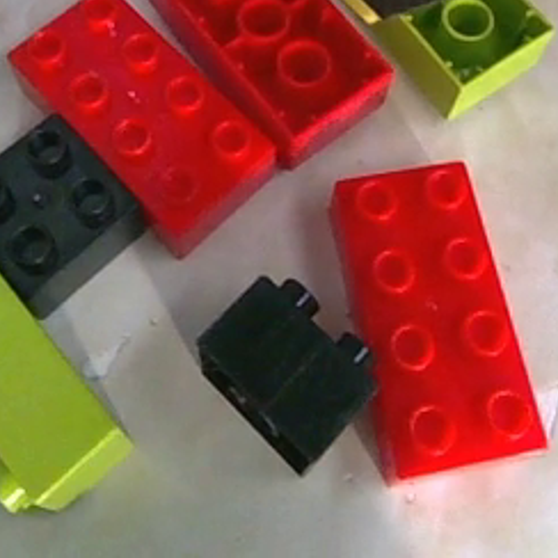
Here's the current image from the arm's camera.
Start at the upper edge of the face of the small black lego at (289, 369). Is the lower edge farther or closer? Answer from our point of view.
Closer.

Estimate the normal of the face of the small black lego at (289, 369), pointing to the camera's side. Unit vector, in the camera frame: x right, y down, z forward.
x=0.02, y=-0.25, z=-0.97

